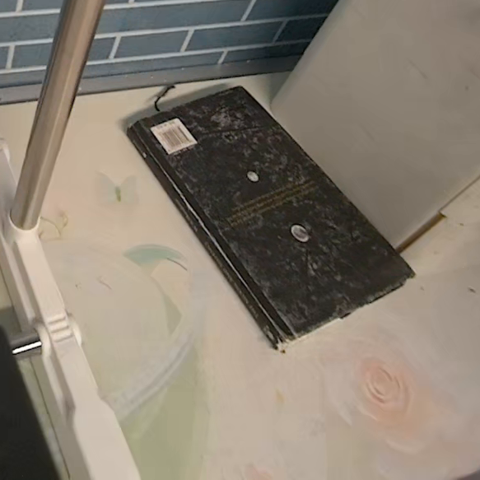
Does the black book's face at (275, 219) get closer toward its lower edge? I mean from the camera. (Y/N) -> Y
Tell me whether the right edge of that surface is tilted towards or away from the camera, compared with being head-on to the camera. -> Away.
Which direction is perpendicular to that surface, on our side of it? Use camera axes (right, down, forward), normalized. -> [0.39, -0.47, -0.79]
